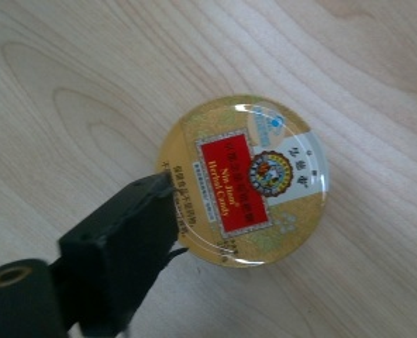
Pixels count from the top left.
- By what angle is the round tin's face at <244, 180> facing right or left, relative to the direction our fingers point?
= 2 degrees right
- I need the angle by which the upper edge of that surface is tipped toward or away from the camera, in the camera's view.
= 4 degrees toward
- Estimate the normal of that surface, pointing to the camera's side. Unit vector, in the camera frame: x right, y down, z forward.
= [-0.21, 0.02, -0.98]
